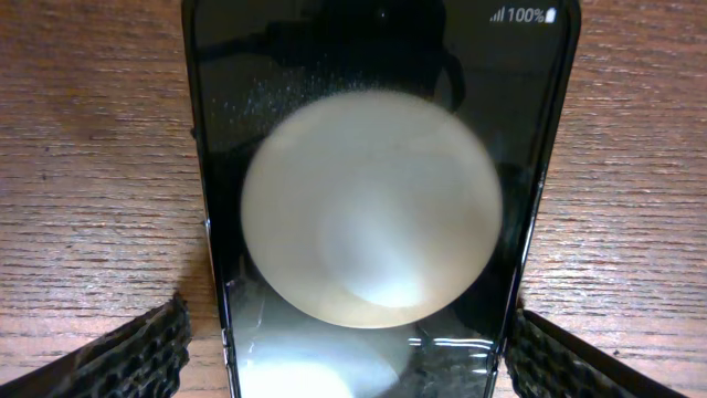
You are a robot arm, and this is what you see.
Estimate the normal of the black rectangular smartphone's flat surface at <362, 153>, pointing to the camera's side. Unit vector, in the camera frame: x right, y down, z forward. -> [0.00, 0.29, -0.96]
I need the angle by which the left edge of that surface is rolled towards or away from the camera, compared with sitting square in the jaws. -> 0 degrees
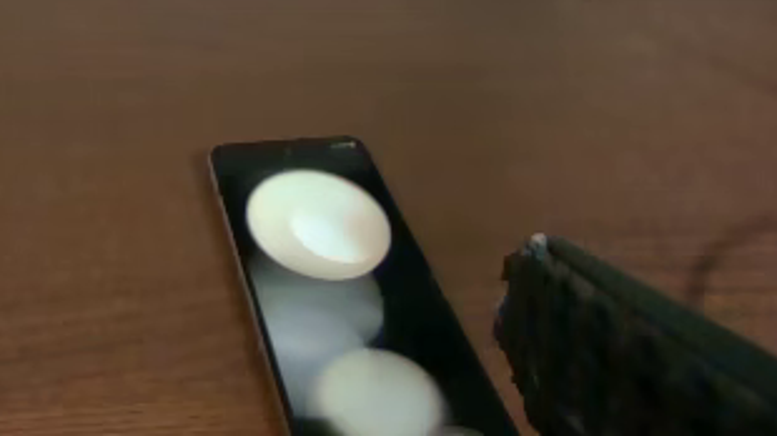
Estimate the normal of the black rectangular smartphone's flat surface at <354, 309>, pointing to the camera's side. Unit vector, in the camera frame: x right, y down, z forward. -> [0.23, -0.68, -0.70]
